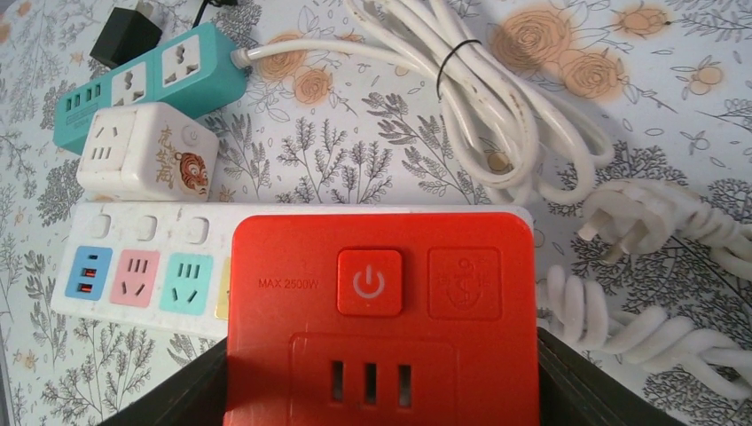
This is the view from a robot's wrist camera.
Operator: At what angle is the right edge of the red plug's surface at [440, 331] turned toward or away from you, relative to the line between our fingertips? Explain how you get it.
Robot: Normal (right, down, forward): x=-0.18, y=-0.13, z=-0.98
Line between the fingertips: x=1.00, y=-0.01, z=-0.04
Result: toward by 8°
